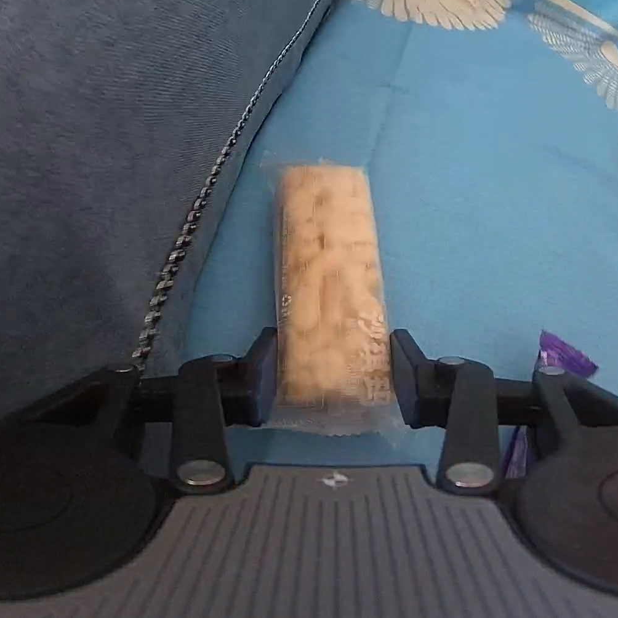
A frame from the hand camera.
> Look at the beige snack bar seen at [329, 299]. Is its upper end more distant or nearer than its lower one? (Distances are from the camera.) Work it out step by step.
Ends: upper [330, 163]; lower [327, 435]
Axis, lower to upper (right, down, forward): (0.03, -0.95, 0.33)
Result: More distant
